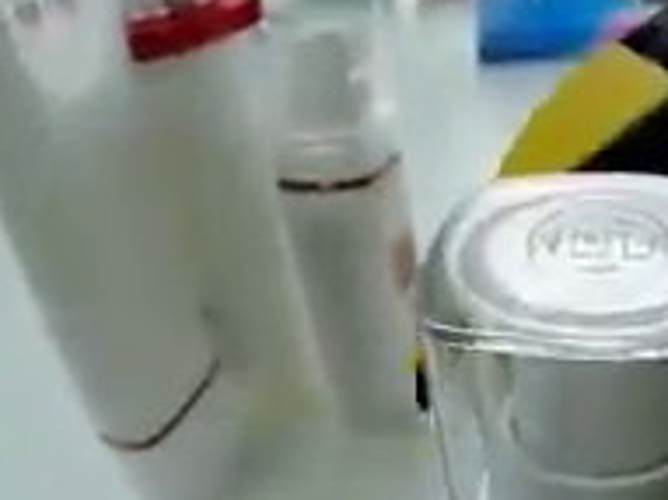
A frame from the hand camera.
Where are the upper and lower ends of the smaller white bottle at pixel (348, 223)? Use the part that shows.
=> (317, 17) and (389, 428)
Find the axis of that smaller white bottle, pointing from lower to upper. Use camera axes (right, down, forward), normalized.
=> x=-0.19, y=-0.90, z=-0.39
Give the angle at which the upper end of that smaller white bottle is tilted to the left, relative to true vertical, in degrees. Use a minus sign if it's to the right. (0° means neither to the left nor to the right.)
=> -1
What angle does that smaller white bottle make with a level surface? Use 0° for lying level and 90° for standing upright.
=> 86°
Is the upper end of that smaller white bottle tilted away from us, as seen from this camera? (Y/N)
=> N
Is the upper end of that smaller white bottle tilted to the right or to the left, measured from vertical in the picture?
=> To the left
